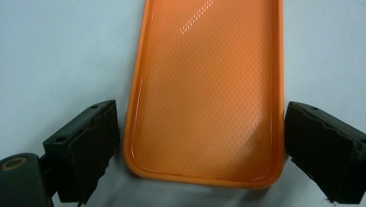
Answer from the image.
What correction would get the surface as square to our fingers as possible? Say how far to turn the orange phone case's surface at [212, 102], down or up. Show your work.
Normal (right, down, forward): (-0.01, -0.22, -0.98)
Fingers: (0.00, -0.30, 0.95)
Result: Turn it down by 30°
